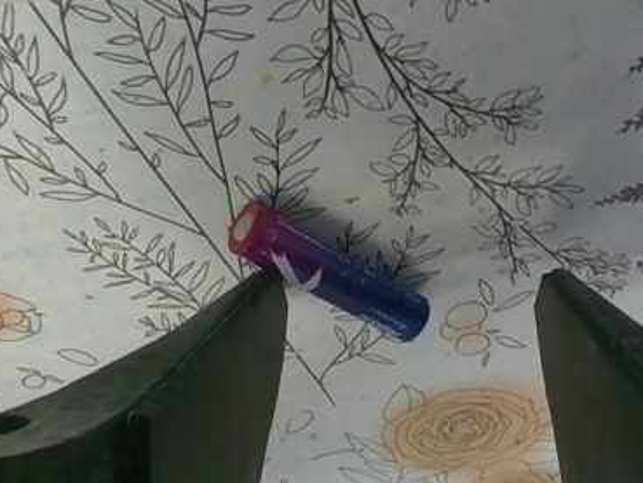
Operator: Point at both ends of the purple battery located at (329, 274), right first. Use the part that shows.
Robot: (423, 327) and (233, 221)
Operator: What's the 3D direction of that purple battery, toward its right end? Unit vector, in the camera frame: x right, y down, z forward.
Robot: x=0.80, y=0.47, z=0.38
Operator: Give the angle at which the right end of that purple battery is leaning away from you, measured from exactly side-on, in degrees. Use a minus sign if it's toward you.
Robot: 25
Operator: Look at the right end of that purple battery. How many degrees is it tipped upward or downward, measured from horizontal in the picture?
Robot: Down by 29°
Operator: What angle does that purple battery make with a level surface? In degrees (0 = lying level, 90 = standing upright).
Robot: 4°
